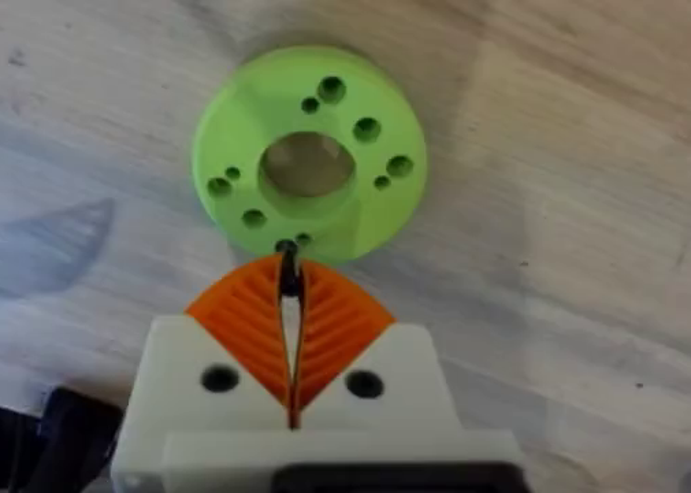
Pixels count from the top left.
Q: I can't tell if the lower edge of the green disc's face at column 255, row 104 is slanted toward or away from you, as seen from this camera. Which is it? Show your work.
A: Normal (right, down, forward): (0.01, 0.60, -0.80)
Result: Away.
